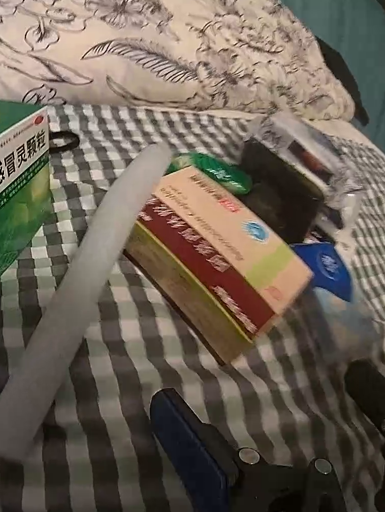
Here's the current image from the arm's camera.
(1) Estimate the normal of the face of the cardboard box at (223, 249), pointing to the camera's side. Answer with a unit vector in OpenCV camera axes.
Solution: x=0.30, y=-0.64, z=-0.71
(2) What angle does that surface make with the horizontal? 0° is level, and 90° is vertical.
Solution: 2 degrees
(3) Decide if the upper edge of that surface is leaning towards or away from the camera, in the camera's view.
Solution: away from the camera
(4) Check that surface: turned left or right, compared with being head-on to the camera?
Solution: right
